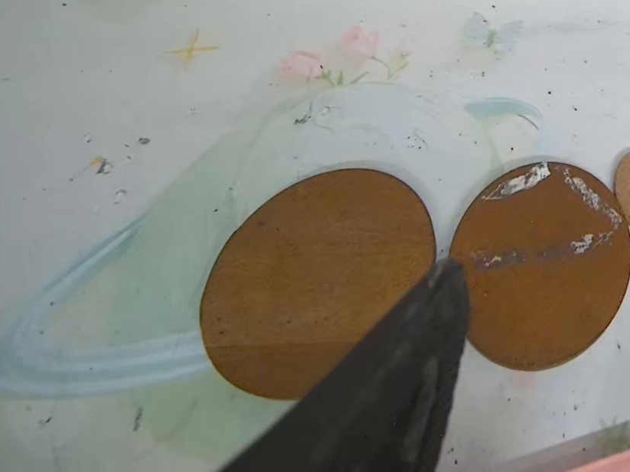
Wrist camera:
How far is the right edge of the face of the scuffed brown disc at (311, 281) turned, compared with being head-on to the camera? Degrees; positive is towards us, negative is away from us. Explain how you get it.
Normal (right, down, forward): x=-0.34, y=-0.32, z=-0.88
Result: 21
